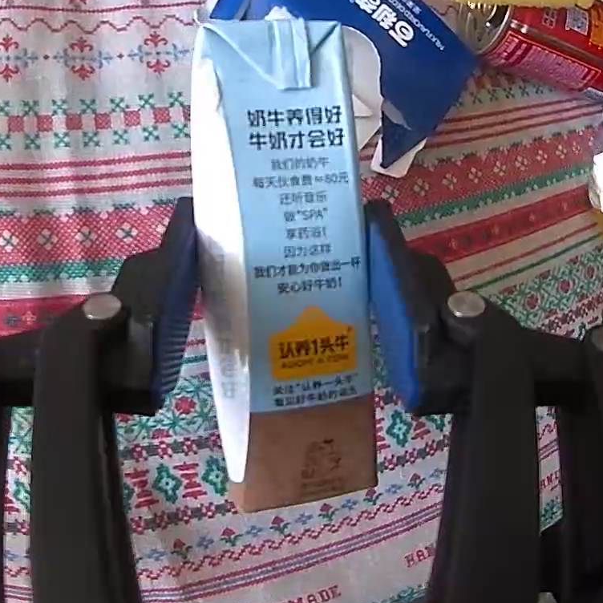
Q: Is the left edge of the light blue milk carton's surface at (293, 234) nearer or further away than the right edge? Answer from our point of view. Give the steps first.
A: Normal (right, down, forward): x=0.19, y=0.16, z=-0.97
Result: nearer
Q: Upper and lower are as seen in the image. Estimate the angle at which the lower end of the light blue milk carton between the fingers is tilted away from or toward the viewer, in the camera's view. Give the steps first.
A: Ends: lower (299, 508); upper (269, 17)
Axis, upper to lower (right, down, forward): x=0.06, y=0.98, z=0.18
Result: 8 degrees away
